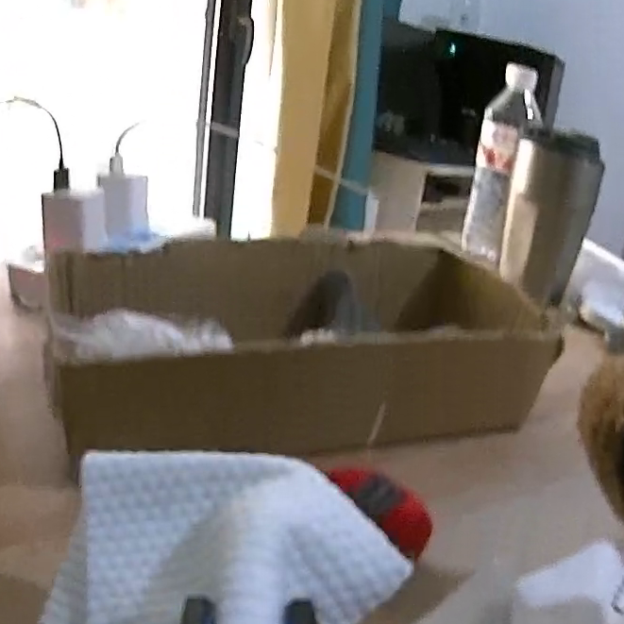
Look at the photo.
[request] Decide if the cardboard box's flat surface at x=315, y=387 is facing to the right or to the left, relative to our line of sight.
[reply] To the right
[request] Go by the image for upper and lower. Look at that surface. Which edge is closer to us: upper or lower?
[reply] The upper edge
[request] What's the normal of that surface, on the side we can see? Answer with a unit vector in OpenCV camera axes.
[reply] (0.35, 0.55, -0.76)
